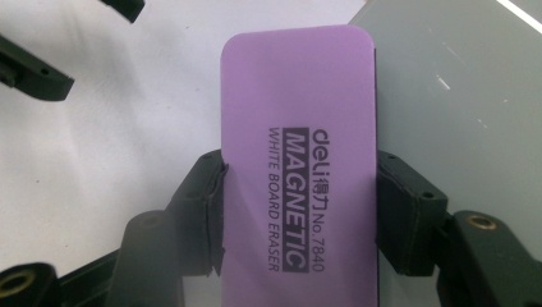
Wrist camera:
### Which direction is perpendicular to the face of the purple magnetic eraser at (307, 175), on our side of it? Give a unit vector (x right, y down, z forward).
x=-0.15, y=-0.02, z=-0.99

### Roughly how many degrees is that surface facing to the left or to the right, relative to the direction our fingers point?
left by 9 degrees

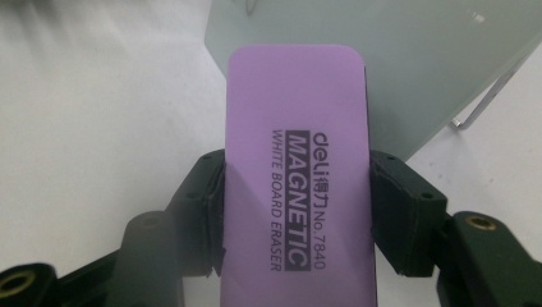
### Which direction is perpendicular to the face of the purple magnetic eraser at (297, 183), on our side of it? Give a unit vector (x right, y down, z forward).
x=-0.05, y=-0.13, z=-0.99

